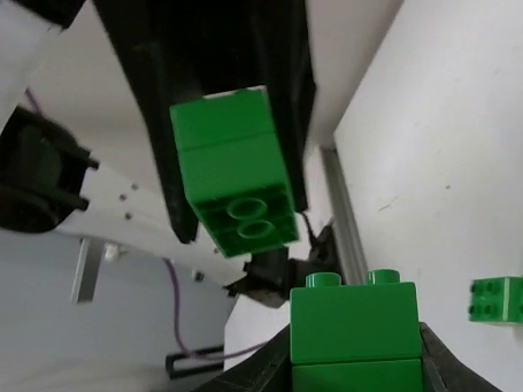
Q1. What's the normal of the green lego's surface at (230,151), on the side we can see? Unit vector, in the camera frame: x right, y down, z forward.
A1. x=-0.15, y=-0.52, z=-0.84

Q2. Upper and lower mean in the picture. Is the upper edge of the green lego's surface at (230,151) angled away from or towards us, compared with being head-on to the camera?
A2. away

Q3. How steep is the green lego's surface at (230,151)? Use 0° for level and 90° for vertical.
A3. 62 deg

